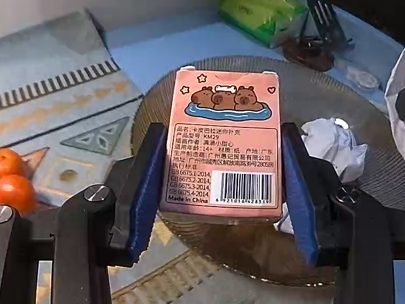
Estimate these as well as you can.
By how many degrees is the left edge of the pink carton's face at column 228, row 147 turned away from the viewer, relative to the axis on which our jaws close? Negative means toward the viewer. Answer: 1
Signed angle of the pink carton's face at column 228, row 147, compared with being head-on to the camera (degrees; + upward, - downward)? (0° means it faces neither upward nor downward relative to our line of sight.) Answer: 20
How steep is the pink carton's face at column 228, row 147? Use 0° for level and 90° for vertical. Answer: 23 degrees
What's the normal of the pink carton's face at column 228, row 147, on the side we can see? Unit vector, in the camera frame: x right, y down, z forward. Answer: (-0.05, -0.33, -0.94)
